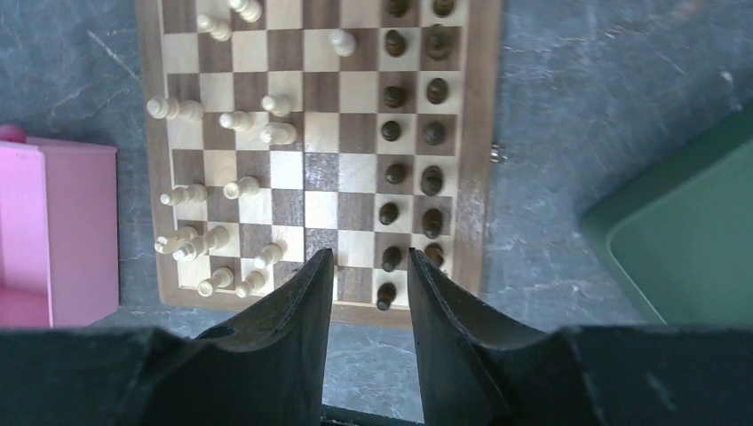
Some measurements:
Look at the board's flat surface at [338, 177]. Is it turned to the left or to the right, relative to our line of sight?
To the left
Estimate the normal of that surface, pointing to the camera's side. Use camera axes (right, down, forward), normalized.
(-0.16, 0.17, -0.97)
